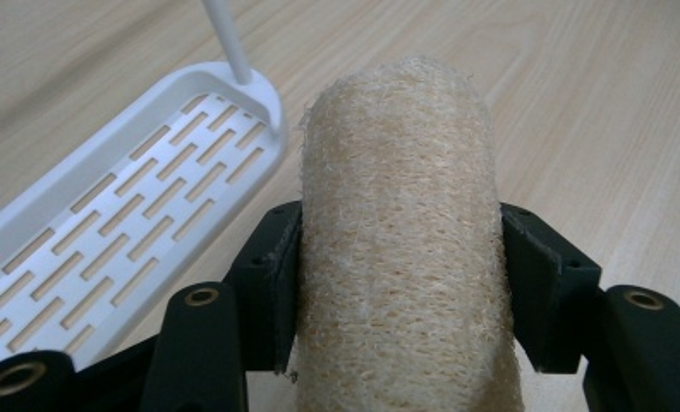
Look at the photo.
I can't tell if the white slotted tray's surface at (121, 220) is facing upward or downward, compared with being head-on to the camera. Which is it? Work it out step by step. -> Normal (right, down, forward): x=-0.03, y=-0.41, z=-0.91
Result: upward
